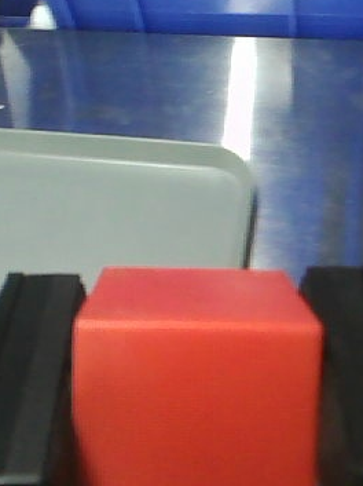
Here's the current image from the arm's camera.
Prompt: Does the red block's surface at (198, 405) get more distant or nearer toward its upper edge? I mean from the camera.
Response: nearer

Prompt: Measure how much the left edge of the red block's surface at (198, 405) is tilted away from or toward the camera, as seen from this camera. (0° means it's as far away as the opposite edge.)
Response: toward the camera by 6°

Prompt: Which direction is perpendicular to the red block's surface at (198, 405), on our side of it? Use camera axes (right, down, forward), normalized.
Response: (0.07, 0.26, -0.96)

